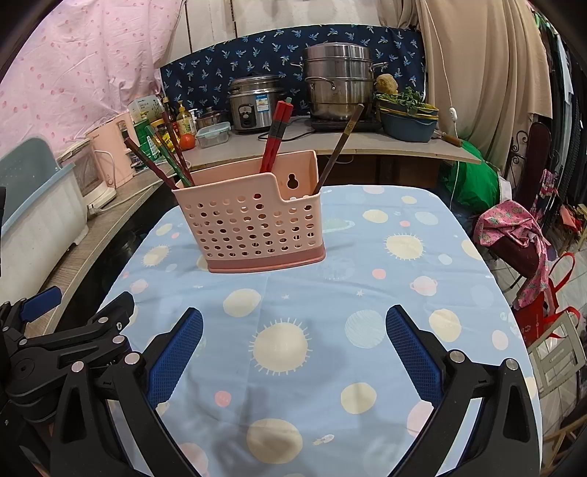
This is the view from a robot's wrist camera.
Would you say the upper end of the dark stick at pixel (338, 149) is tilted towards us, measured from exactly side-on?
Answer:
Yes.
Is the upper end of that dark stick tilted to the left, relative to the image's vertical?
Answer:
No.
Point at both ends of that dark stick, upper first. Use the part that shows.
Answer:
(362, 104) and (314, 195)
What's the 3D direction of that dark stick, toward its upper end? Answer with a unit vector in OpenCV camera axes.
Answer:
x=0.37, y=-0.71, z=-0.60
